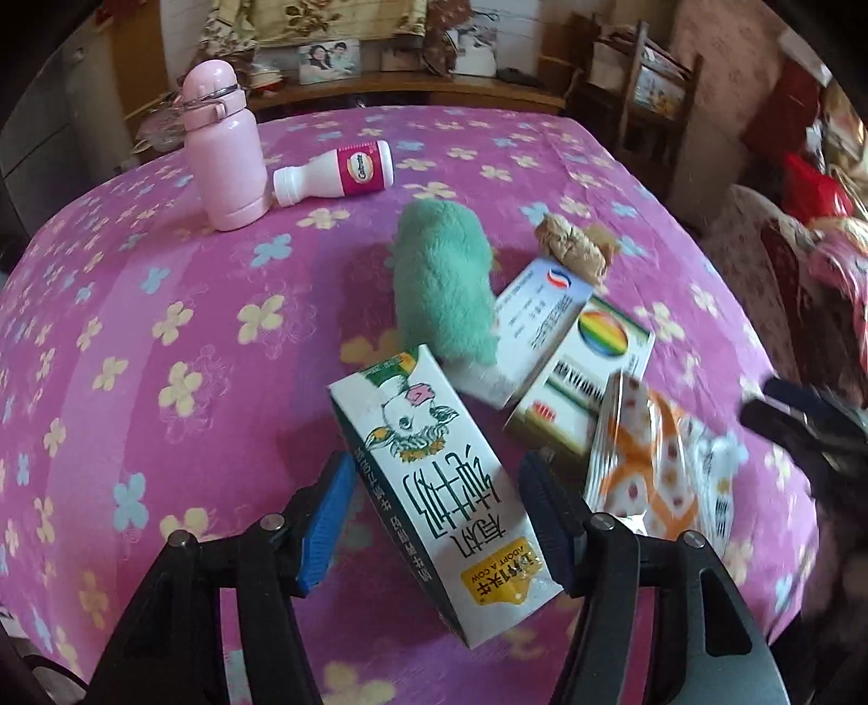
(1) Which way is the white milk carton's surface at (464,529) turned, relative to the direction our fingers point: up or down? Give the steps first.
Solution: Normal (right, down, forward): x=-0.01, y=-0.49, z=-0.87
Fingers: x=-0.01, y=-0.21, z=0.98
Result: up
